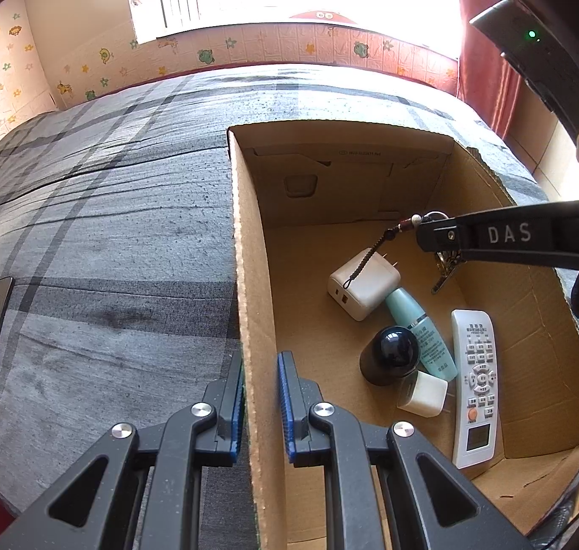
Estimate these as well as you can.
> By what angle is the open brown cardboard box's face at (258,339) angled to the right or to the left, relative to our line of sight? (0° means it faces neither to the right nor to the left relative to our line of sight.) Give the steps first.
Normal (right, down, forward): [0.97, -0.24, -0.10]
Result: 74° to the right.
